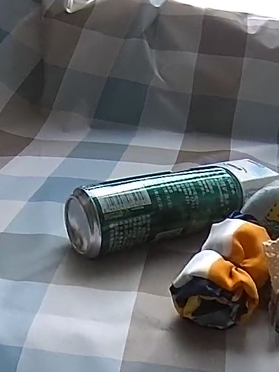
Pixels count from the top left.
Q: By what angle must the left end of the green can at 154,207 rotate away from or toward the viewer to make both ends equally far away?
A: Turn it away from the viewer by 31 degrees.
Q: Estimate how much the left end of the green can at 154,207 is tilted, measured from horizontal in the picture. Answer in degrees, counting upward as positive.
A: -12
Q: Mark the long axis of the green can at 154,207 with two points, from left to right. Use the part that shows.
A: 66,229 and 243,191
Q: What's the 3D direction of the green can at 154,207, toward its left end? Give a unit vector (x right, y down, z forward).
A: x=-0.86, y=0.16, z=-0.48
